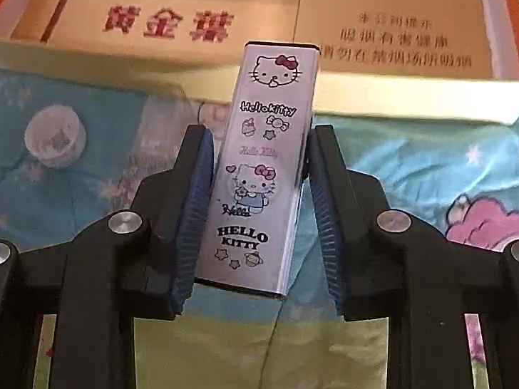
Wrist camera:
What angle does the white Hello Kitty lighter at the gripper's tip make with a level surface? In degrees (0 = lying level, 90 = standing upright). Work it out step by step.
Ends: lower x=240, y=290; upper x=281, y=40
Axis, upper to lower (right, down, forward): x=-0.15, y=0.96, z=-0.23
Up: x=-0.11, y=-0.33, z=-0.94
Result: 5 degrees
